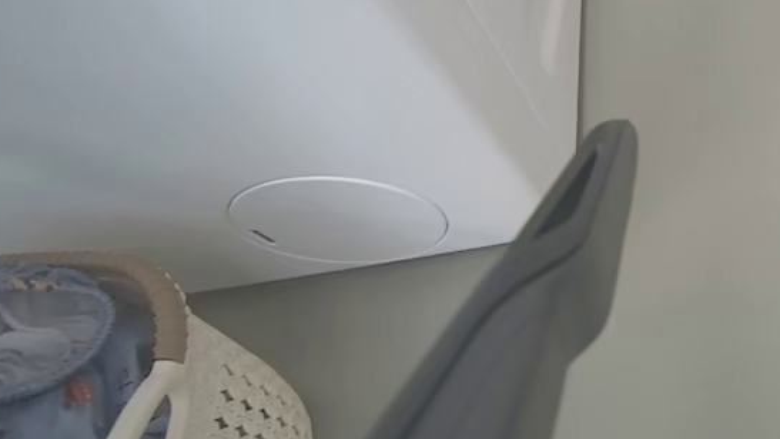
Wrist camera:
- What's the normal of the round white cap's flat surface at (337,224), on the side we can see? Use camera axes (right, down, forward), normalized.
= (-0.13, 0.90, -0.43)
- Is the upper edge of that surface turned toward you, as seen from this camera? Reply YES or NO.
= YES
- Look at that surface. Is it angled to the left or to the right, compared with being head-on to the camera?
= Left.
